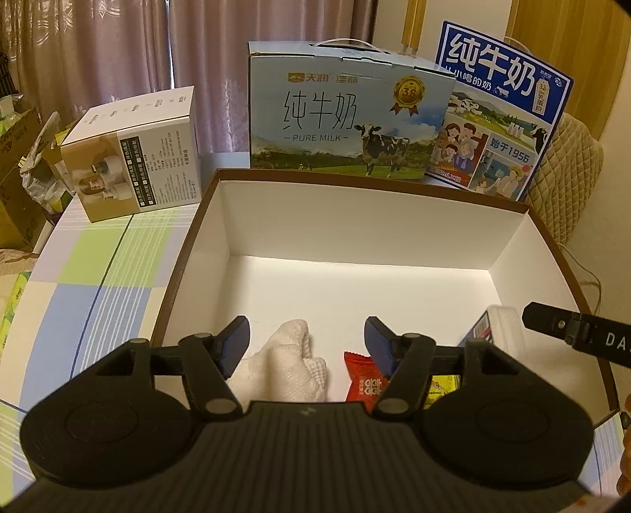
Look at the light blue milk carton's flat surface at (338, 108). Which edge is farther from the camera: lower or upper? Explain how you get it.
Normal (right, down, forward): [0.22, 0.75, -0.63]
Result: lower
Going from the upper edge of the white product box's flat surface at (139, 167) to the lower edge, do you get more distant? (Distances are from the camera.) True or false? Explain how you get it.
Normal (right, down, forward): [0.30, 0.75, -0.59]
Result: true
